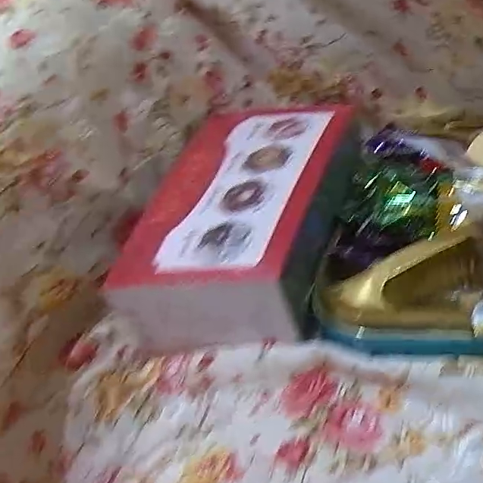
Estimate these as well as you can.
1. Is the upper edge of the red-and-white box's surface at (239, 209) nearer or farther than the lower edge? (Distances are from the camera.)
Farther.
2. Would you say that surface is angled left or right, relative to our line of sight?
Left.
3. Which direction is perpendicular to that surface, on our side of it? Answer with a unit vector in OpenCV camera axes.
[-0.29, -0.71, -0.64]
